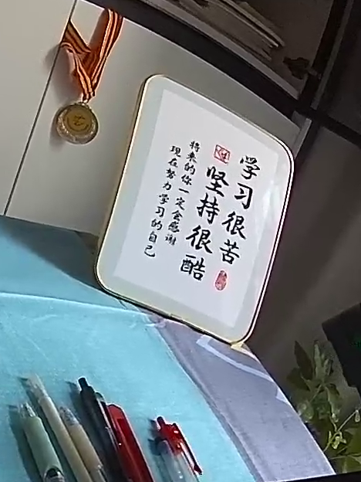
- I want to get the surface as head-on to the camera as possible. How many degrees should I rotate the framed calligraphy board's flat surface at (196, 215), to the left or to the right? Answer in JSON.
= {"turn": "left", "degrees": 29}
